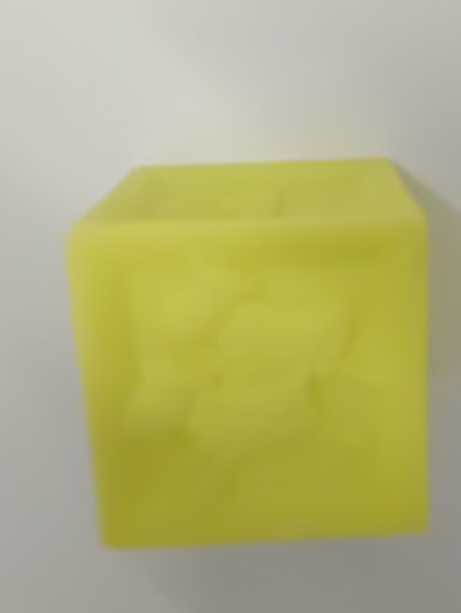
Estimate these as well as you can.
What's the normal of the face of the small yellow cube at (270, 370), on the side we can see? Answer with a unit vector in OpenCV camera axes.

(-0.07, 0.28, -0.96)

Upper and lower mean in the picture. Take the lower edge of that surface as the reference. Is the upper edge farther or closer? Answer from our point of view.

closer

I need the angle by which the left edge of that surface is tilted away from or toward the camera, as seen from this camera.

2° away from the camera

